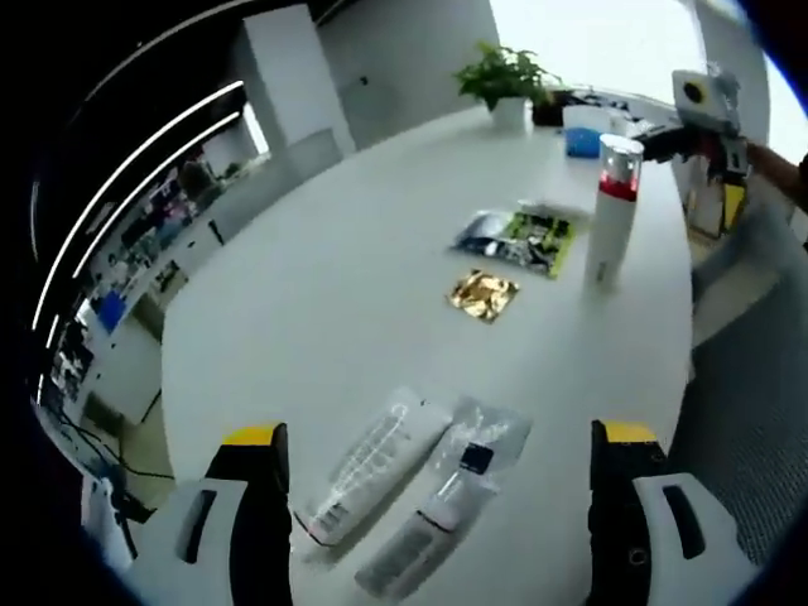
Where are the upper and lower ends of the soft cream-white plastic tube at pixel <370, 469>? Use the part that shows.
<428, 397> and <311, 536>
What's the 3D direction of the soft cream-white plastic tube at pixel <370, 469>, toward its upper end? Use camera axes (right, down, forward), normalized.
[0.61, -0.61, 0.51]
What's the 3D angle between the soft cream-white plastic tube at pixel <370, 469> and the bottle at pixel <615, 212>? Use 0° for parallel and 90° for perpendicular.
87°
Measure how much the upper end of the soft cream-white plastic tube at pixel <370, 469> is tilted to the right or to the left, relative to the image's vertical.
right by 40°
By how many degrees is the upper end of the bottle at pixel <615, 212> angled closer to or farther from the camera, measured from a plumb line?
farther by 4°
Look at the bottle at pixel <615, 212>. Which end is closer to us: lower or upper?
upper
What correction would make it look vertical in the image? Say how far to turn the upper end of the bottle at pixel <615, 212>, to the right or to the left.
turn it left by 10°
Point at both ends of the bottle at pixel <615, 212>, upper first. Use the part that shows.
<624, 136> and <598, 286>
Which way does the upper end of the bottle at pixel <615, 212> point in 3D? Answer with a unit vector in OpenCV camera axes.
[-0.25, -0.71, -0.66]
